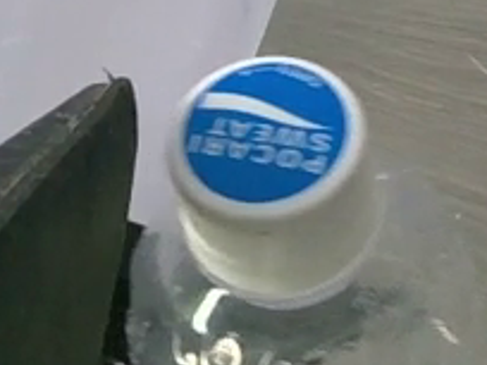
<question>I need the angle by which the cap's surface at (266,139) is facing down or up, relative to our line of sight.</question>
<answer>Up by 24 deg.</answer>
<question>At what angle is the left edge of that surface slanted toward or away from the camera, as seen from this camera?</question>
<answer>Away by 6 deg.</answer>
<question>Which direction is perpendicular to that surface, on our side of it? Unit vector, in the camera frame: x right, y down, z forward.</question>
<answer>(-0.12, -0.37, -0.92)</answer>
